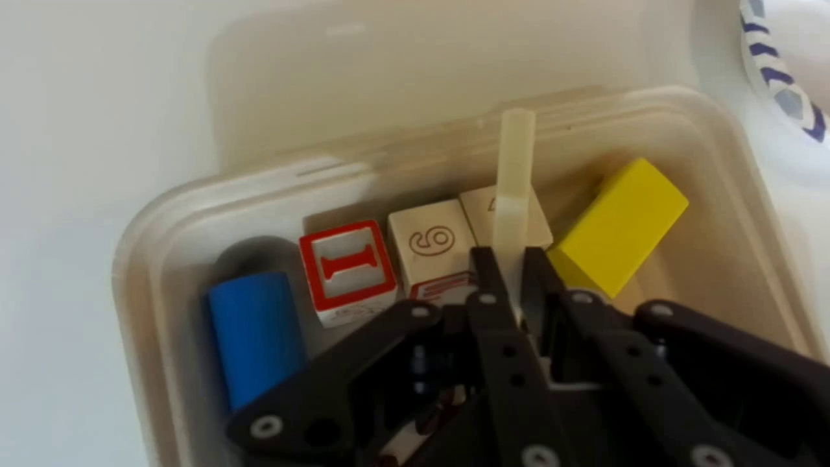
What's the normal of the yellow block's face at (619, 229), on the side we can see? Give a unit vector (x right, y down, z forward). (0.14, -0.21, -0.97)
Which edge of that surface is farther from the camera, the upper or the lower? upper
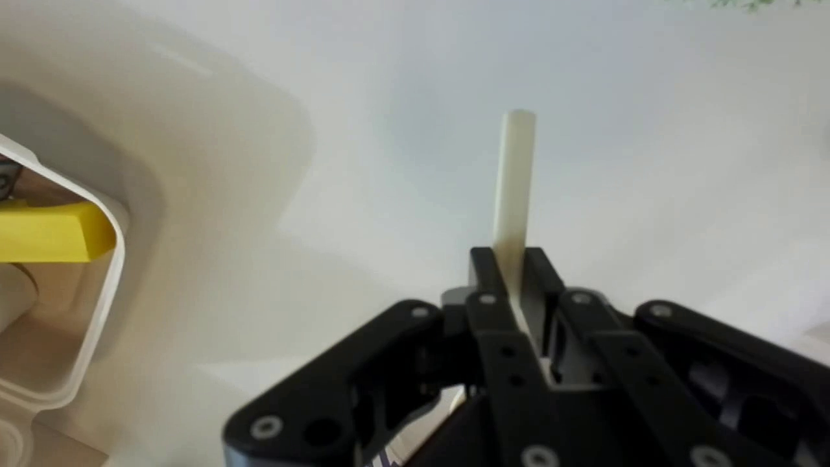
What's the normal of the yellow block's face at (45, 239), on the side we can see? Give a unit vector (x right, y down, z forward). (0.00, 0.35, -0.94)
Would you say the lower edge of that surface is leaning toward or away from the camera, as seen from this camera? away
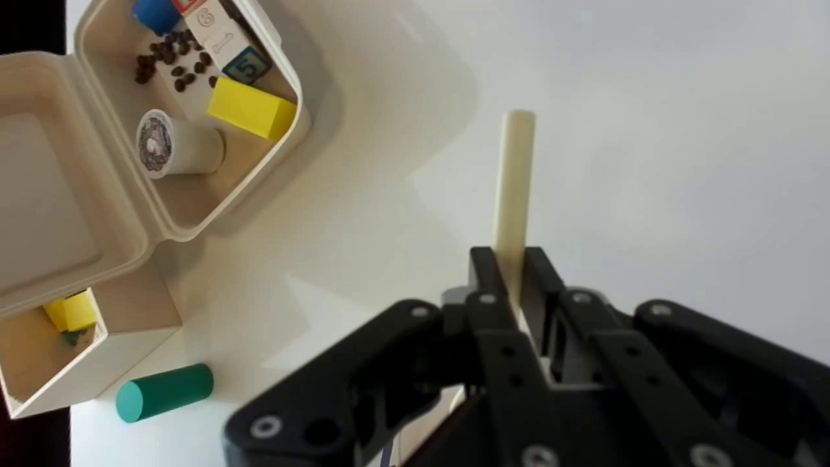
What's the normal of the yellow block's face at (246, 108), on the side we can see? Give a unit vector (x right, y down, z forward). (-0.37, -0.02, -0.93)
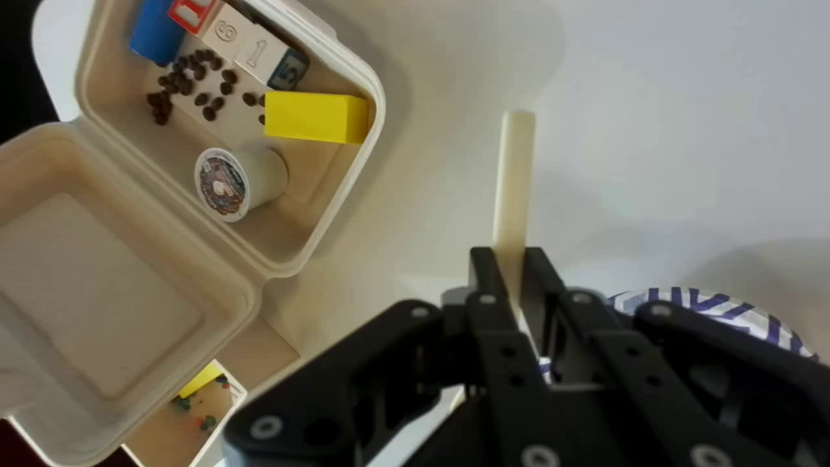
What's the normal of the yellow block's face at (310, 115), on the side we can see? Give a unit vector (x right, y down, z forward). (-0.32, 0.18, -0.93)
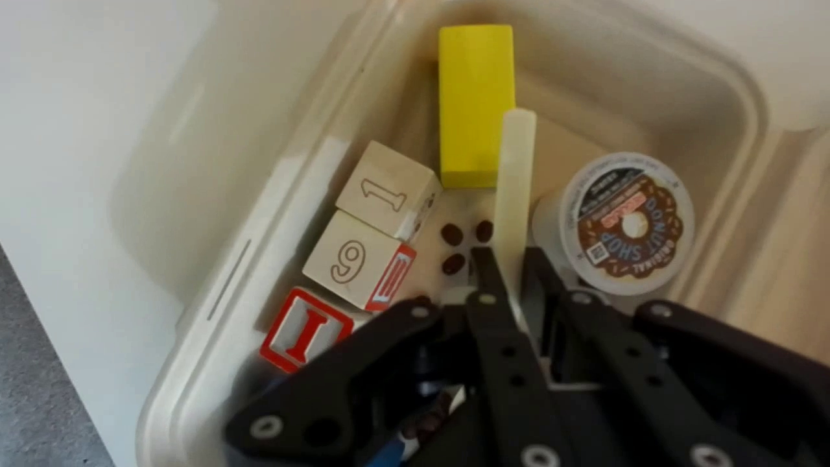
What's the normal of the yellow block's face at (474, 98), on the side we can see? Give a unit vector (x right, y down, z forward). (-0.04, -0.11, -0.99)
